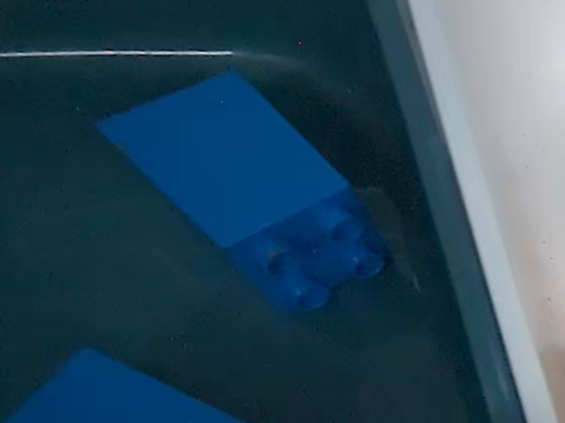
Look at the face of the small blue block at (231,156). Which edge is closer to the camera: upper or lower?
the lower edge
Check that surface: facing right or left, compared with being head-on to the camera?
left
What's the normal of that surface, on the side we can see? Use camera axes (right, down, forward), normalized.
(-0.31, -0.52, -0.80)
